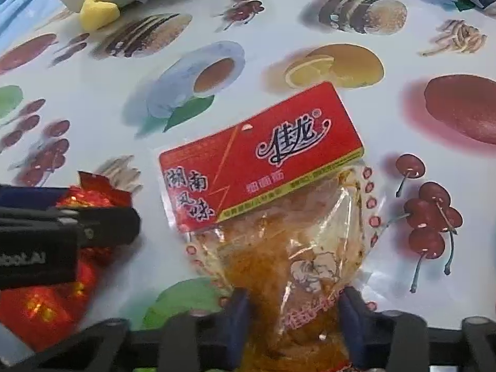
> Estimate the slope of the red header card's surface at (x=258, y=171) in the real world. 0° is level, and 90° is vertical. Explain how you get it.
Normal (right, down, forward): (-0.27, -0.19, -0.94)
Up: (-0.14, -0.64, -0.75)
Result: 29 degrees
